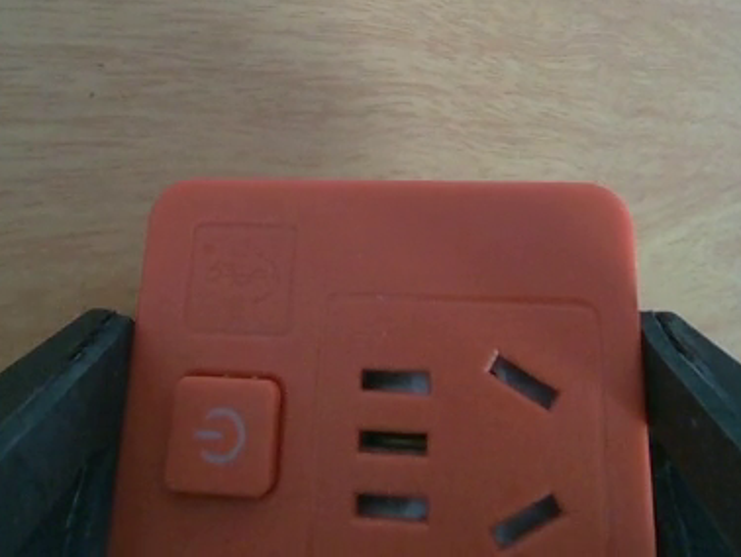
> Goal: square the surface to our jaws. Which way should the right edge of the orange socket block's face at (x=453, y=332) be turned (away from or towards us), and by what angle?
Turn it 6 degrees away from us.
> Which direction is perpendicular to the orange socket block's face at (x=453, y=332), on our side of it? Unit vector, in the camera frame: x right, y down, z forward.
[-0.12, -0.13, -0.99]
